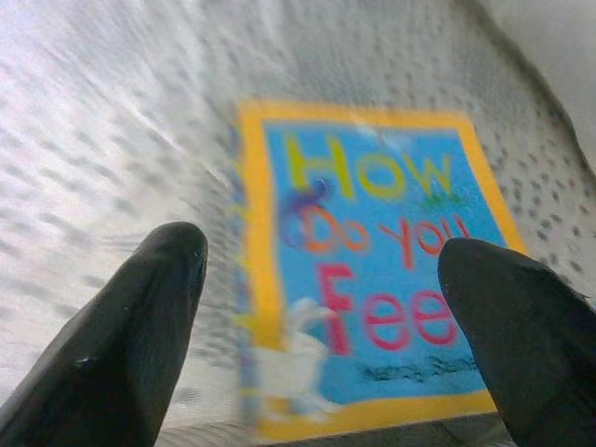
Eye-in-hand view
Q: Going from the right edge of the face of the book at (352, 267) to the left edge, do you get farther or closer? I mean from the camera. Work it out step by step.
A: Normal (right, down, forward): (0.16, -0.46, -0.87)
Result: Closer
